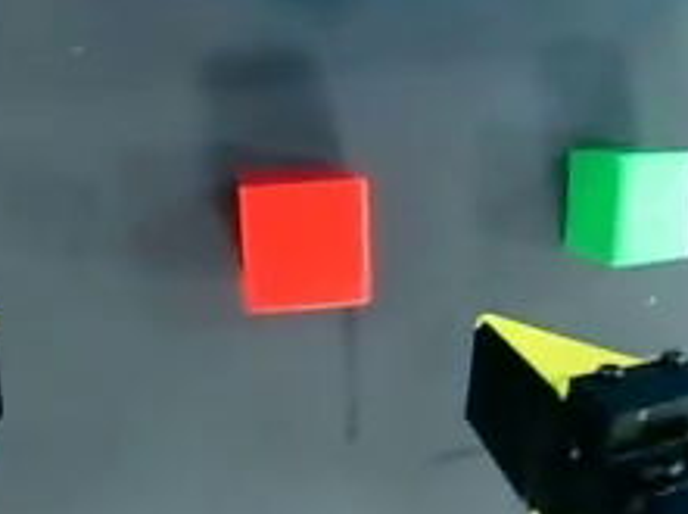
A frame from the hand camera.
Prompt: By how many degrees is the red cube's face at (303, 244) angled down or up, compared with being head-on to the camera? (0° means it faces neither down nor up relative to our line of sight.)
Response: 12 degrees down

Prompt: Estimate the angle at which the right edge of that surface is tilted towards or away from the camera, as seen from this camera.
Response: 6 degrees away from the camera

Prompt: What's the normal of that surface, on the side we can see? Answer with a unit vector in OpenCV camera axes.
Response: [0.17, 0.22, -0.96]

